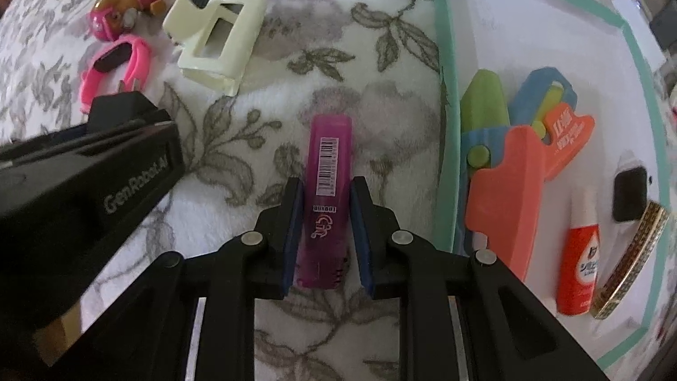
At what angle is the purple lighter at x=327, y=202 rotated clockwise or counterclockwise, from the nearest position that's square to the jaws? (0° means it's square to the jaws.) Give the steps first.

Ends: upper x=332, y=114; lower x=321, y=288
Axis, lower to upper (right, down, forward): [0.05, -1.00, 0.07]
Fingers: [-0.05, -0.51, 0.86]
Result: clockwise by 4 deg

